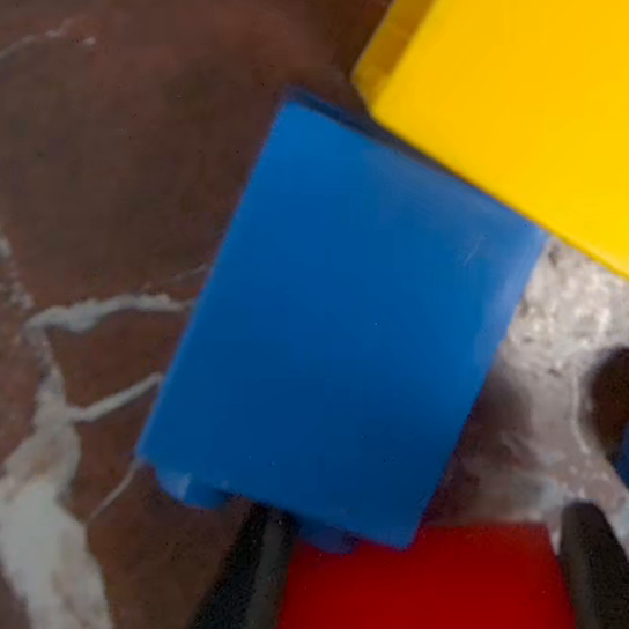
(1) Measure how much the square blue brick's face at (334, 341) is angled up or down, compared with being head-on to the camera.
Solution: Down by 22 degrees
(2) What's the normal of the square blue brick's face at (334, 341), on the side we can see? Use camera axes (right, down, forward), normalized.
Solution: (-0.01, 0.35, -0.94)
